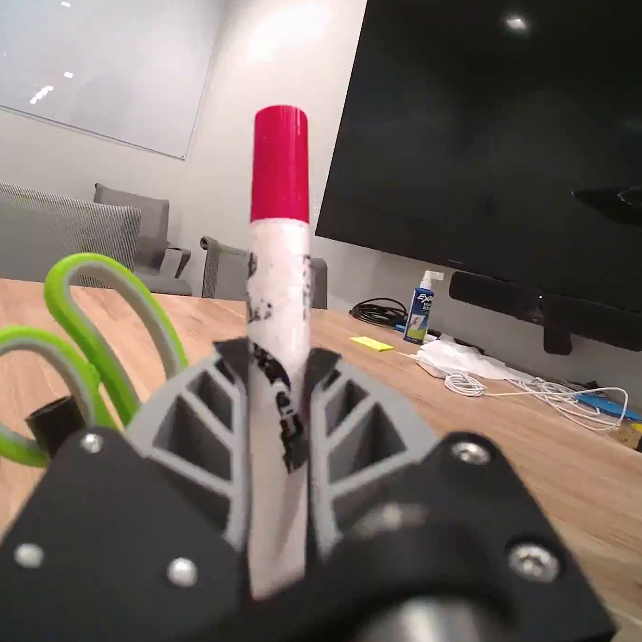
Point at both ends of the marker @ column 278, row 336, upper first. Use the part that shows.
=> column 276, row 105 and column 281, row 597
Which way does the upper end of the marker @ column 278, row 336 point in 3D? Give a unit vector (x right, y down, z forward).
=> x=-0.03, y=-1.00, z=0.07
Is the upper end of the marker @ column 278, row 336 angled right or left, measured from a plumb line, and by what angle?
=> Left by 15 deg.
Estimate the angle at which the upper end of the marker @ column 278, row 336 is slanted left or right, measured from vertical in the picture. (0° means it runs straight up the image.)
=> Left by 1 deg.
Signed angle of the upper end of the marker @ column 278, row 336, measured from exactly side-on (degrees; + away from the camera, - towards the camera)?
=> 3
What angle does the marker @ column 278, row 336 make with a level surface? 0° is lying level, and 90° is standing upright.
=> 69 deg.
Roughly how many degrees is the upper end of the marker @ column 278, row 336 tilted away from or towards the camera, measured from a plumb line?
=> Away from the camera by 16 deg.
